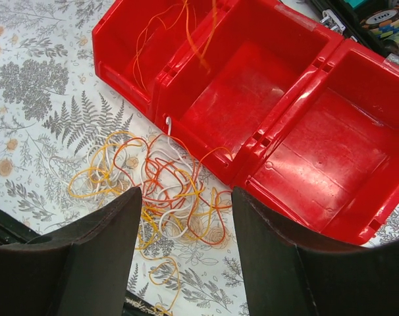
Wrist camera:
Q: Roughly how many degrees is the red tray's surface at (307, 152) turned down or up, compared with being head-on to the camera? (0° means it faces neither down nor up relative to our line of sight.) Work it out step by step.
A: Normal (right, down, forward): x=-0.20, y=-0.15, z=-0.97
Result: 10° up
